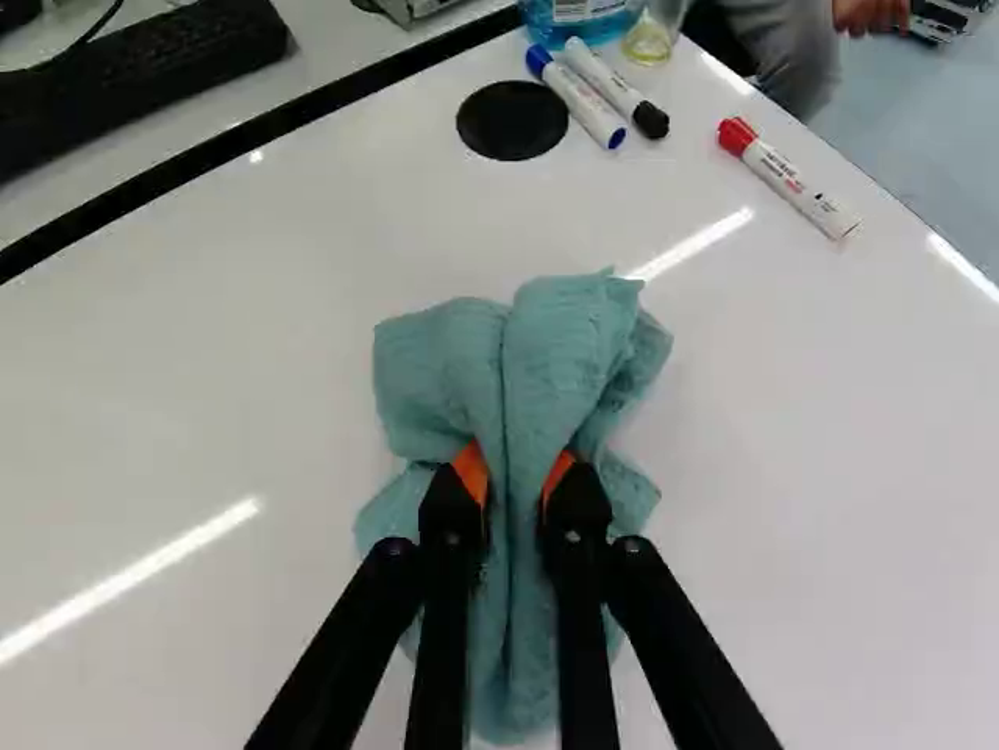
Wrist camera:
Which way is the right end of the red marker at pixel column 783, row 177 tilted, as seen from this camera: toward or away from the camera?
Toward.
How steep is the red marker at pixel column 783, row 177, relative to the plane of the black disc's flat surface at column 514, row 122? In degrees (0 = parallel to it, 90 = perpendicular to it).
0 degrees.
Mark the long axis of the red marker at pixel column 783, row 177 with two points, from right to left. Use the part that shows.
column 846, row 234 and column 721, row 122
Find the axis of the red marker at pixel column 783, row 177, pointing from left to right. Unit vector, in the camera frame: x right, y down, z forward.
x=0.52, y=0.79, z=-0.32
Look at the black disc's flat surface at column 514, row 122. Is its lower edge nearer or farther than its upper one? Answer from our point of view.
Nearer.
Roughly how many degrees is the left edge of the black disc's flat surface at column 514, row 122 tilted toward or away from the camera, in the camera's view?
Away by 2 degrees.
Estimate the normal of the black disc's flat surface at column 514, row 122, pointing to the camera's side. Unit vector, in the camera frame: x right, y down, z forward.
x=-0.06, y=-0.33, z=-0.94
